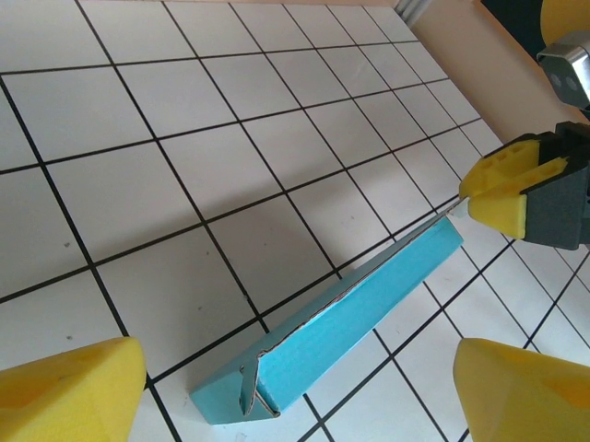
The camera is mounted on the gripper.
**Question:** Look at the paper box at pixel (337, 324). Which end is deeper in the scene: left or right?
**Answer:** Right.

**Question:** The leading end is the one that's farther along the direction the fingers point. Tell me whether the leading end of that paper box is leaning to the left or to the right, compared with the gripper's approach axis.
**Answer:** Right.

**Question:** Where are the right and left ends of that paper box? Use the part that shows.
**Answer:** (452, 222) and (213, 433)

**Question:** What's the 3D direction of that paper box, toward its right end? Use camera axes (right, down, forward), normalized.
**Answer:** (0.71, -0.41, 0.57)

